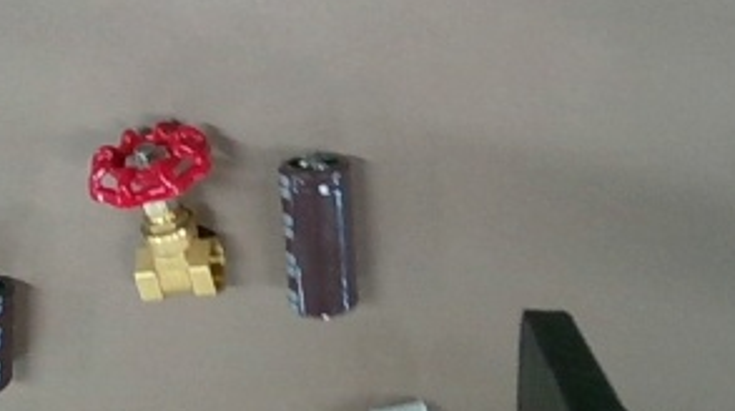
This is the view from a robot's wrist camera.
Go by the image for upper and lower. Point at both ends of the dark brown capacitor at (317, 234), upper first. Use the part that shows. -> (310, 153) and (325, 317)
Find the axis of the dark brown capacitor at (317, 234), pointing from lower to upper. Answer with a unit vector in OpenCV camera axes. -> x=-0.07, y=-0.96, z=-0.28
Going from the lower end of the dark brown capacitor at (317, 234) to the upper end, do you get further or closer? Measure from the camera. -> Closer.
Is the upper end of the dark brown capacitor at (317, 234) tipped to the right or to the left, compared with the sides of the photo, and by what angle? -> 5° left.
